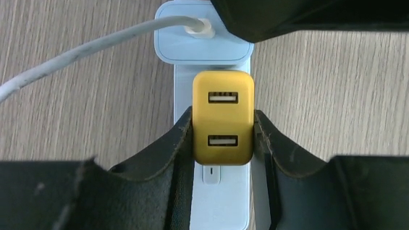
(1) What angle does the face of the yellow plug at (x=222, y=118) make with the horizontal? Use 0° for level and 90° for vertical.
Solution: 2 deg
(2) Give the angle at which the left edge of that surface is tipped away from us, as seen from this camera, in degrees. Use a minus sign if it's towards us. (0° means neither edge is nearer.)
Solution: 3
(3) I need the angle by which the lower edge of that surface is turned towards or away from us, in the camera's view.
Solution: away from us by 8 deg
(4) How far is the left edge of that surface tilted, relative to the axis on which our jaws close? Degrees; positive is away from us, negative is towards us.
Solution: 1
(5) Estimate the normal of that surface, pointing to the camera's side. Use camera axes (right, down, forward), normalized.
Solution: [-0.11, 0.12, -0.99]
